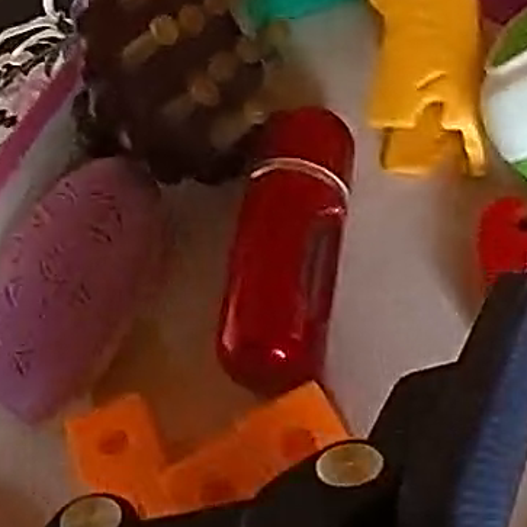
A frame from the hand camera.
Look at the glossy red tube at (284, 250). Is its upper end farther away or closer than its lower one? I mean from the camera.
Farther away.

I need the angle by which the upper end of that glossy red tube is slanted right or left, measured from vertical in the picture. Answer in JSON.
{"direction": "right", "degrees": 10}

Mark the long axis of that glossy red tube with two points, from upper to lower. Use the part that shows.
(313, 106) and (262, 395)

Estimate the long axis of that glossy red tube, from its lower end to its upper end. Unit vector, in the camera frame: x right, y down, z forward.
x=0.19, y=-0.87, z=0.46

